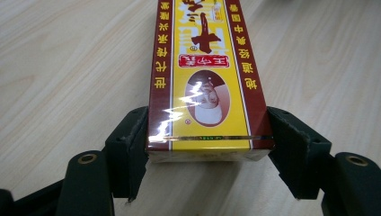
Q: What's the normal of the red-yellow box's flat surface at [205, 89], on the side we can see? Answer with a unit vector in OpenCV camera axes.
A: (0.06, -0.45, -0.89)
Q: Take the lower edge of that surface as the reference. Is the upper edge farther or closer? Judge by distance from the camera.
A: farther
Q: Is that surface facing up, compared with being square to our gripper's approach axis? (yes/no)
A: yes
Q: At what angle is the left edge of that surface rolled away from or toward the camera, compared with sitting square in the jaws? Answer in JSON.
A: {"direction": "toward", "degrees": 4}
